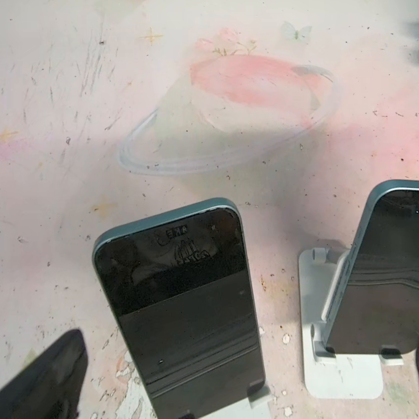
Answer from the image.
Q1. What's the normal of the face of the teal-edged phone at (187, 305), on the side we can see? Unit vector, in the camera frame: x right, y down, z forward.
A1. (0.19, 0.54, -0.82)

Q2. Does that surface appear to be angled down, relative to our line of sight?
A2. Yes.

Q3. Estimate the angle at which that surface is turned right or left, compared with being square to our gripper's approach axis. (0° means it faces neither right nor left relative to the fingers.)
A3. 16° right.

